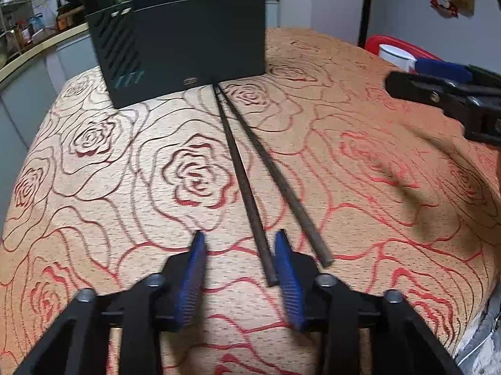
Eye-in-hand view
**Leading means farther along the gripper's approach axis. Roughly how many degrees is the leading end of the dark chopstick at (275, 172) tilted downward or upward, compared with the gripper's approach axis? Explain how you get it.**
Ends: upper (215, 82); lower (330, 265)
Axis, lower to upper (right, down, forward): [-0.36, -0.71, 0.60]
Fingers: [-0.06, -0.29, 0.95]
Result: up by 31°

